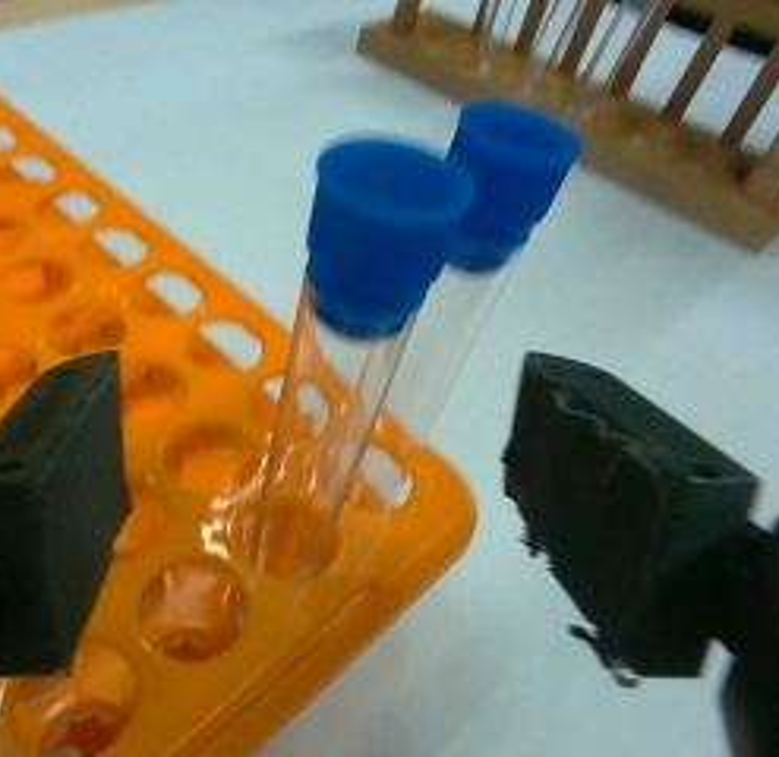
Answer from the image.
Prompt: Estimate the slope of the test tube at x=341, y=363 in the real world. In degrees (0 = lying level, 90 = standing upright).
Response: 87°

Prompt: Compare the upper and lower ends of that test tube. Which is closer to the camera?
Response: the upper end

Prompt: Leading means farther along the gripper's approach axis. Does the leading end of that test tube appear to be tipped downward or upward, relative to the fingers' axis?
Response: downward

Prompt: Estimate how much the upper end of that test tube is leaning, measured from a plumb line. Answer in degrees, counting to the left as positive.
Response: 0

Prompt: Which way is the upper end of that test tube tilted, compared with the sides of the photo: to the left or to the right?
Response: to the right

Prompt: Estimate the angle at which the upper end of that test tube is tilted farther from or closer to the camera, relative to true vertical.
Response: 3° closer to the camera

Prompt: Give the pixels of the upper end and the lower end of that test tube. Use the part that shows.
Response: x=404, y=144 and x=280, y=574

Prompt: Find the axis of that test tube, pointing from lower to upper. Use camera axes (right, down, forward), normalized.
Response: [0.24, -0.65, -0.72]

